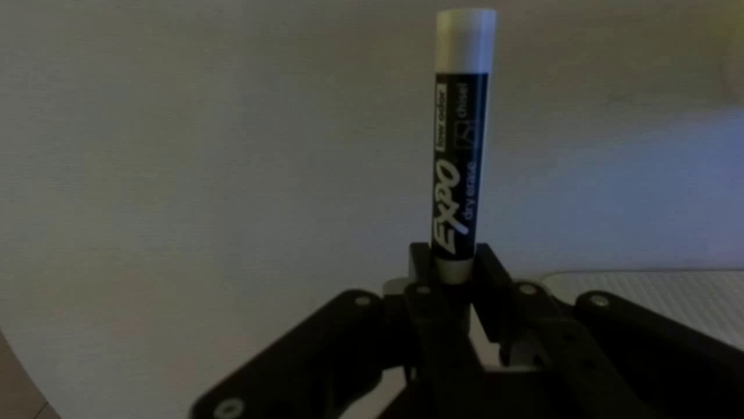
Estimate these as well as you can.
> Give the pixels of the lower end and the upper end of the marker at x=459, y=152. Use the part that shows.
x=450, y=283 and x=468, y=9
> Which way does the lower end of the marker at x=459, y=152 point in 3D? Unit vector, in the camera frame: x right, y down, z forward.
(0.02, 0.92, 0.40)
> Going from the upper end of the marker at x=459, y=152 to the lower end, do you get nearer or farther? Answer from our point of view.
Farther.
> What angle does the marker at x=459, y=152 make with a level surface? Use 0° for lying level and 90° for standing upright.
11°.
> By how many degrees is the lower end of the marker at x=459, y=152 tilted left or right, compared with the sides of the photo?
4° left.
